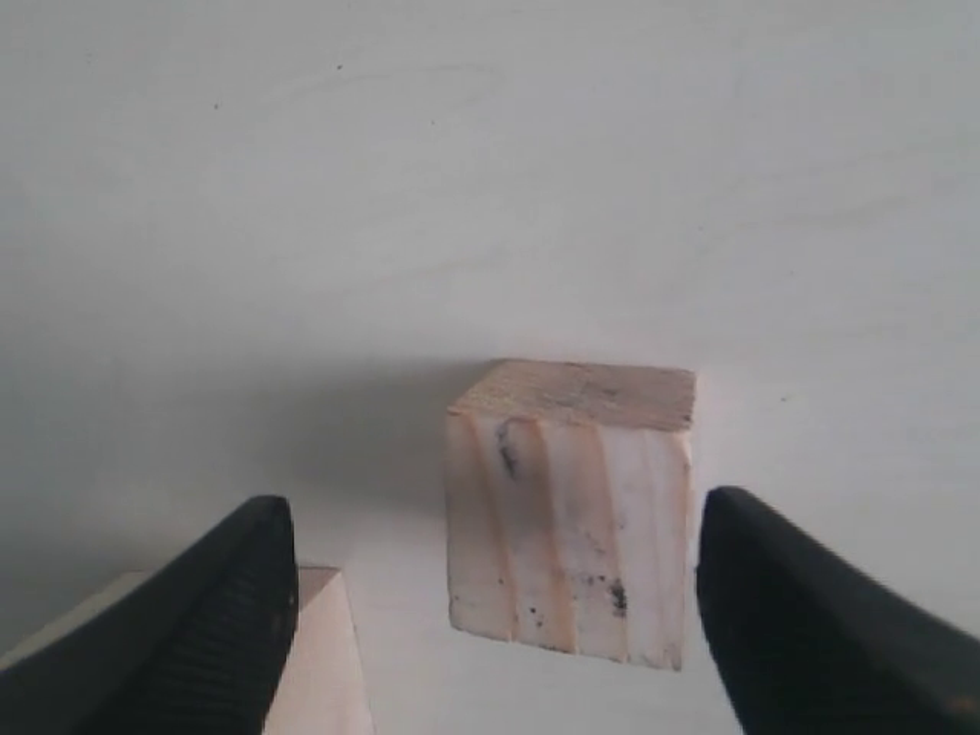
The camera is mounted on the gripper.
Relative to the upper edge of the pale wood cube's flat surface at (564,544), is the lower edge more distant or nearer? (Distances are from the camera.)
more distant

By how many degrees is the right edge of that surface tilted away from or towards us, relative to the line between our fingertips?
18 degrees towards us

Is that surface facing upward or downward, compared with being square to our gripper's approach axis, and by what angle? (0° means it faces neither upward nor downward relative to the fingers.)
8 degrees upward

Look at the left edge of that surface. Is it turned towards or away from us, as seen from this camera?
away from us

